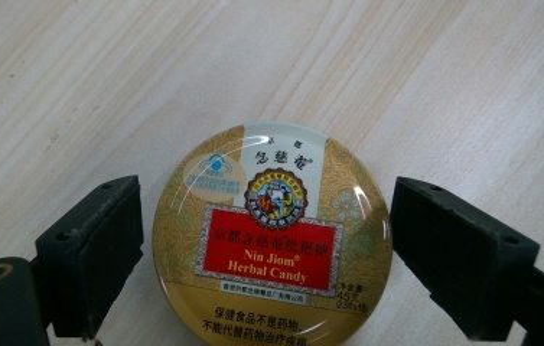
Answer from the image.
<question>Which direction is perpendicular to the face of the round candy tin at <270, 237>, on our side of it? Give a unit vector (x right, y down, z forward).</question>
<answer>(0.06, -0.13, -0.99)</answer>
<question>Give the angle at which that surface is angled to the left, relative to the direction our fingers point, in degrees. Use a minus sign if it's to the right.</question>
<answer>3</answer>
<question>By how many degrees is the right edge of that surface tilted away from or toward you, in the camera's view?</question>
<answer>3° away.</answer>
